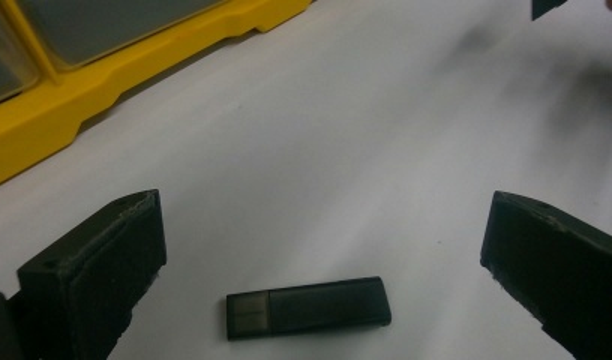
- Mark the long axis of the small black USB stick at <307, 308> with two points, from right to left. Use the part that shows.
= <387, 298> and <226, 318>
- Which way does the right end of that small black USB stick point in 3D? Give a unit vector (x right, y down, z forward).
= (0.98, -0.07, 0.18)
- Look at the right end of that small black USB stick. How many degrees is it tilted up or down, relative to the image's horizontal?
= 7 deg up.
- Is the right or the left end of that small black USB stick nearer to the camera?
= Left.
